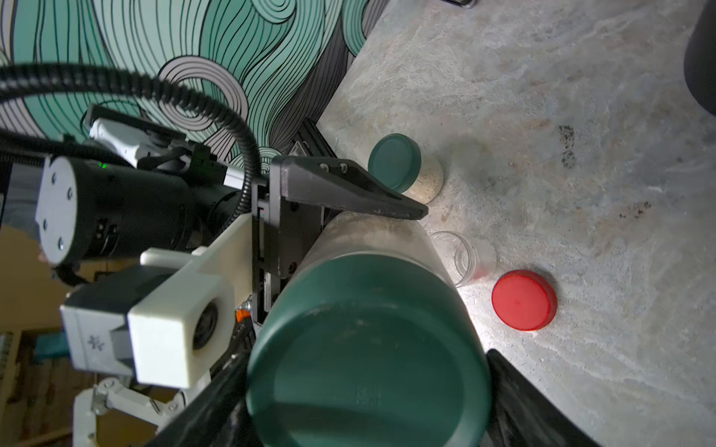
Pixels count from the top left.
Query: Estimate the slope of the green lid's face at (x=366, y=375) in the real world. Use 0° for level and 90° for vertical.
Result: 43 degrees
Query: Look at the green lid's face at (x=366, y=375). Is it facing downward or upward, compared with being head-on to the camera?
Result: downward
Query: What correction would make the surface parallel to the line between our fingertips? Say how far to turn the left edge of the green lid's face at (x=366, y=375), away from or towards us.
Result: 0 degrees
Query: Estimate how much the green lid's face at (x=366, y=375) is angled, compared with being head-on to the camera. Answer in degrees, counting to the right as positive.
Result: -1
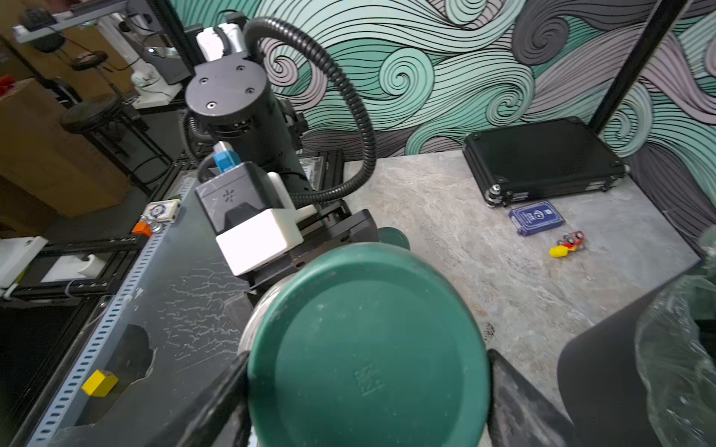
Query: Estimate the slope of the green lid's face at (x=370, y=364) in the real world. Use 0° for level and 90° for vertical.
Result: 38 degrees
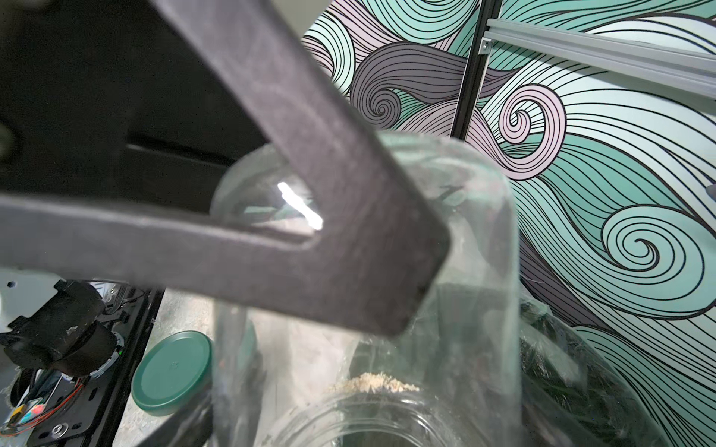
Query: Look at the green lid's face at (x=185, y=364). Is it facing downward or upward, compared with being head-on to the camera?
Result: upward
